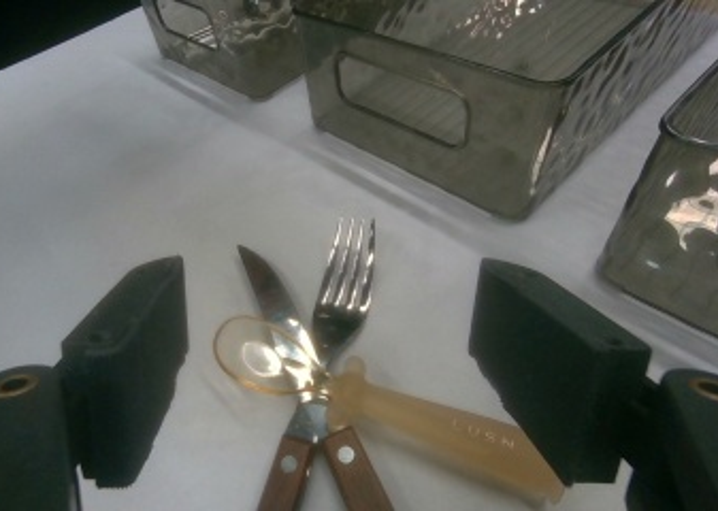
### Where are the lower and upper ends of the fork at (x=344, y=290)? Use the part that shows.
(x=326, y=364) and (x=362, y=217)

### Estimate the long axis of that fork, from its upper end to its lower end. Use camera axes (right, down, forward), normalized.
[-0.18, 0.76, -0.63]

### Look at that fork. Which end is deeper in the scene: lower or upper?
the upper end

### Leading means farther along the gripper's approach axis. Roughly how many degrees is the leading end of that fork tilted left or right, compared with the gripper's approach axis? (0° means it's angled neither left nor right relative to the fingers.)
19 deg right

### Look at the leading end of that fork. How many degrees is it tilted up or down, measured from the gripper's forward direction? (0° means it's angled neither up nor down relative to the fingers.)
34 deg up

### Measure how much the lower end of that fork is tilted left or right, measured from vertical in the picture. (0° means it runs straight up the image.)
14 deg left

